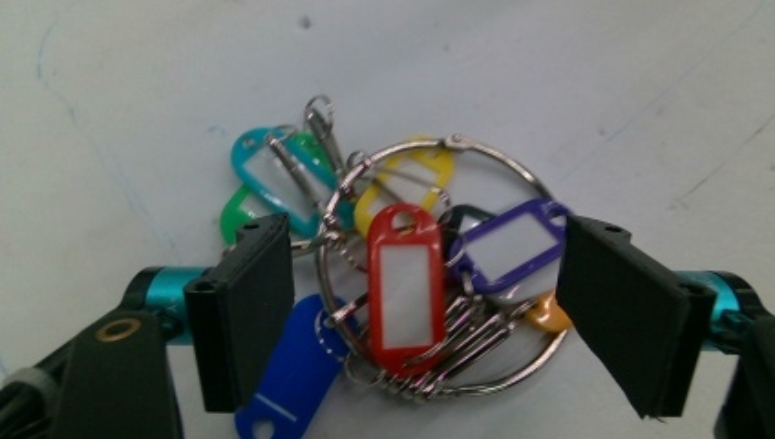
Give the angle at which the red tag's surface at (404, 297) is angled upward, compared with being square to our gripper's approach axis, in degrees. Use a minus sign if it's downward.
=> 25
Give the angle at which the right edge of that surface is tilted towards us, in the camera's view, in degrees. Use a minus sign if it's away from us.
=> -12
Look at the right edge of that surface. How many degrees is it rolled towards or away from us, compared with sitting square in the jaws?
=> Away by 10°.
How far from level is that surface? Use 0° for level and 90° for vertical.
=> 12°.
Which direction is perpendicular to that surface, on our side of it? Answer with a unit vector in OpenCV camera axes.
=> x=0.17, y=-0.13, z=-0.98
